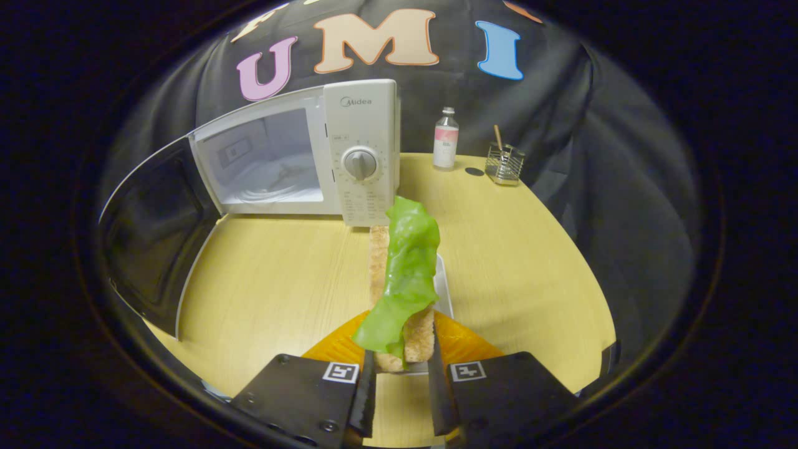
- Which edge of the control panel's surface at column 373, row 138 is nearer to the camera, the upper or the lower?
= upper
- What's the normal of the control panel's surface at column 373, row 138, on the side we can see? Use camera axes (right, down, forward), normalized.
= x=-0.06, y=0.65, z=-0.76
